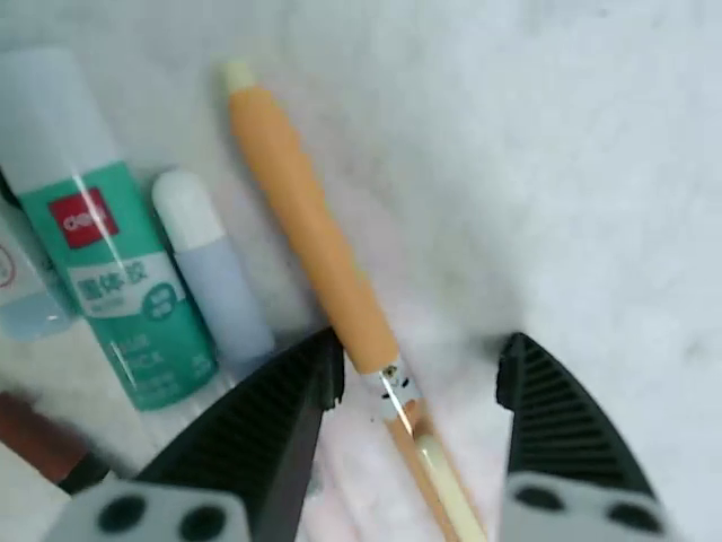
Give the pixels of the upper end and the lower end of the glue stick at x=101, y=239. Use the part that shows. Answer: x=8, y=50 and x=184, y=399
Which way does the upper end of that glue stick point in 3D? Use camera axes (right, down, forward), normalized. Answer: (-0.33, -0.90, -0.28)
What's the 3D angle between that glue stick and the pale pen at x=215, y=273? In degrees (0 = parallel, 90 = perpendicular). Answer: 2 deg
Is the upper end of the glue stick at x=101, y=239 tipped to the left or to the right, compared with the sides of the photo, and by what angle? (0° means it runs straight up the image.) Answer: left by 27 deg
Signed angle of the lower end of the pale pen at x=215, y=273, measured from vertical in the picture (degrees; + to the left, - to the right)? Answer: -24
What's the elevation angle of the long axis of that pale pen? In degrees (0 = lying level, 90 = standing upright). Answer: 4 deg
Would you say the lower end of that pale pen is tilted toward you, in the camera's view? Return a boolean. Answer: false
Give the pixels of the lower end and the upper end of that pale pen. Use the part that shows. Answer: x=258, y=371 and x=170, y=170
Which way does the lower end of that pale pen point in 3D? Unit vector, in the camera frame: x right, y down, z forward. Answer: (0.32, 0.91, 0.26)
